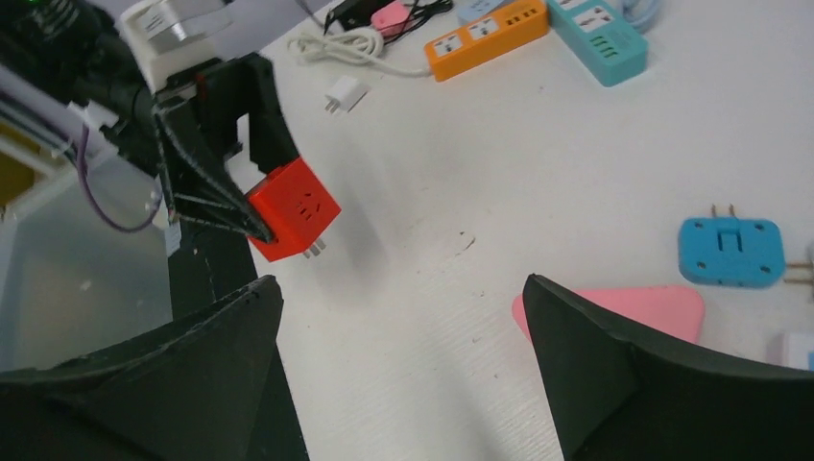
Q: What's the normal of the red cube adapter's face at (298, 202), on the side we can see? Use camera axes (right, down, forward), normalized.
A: (0.74, -0.23, -0.64)
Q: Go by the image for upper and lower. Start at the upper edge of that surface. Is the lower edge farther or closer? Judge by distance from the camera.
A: Closer
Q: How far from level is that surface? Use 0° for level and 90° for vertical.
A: 69 deg
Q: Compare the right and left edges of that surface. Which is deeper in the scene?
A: Right
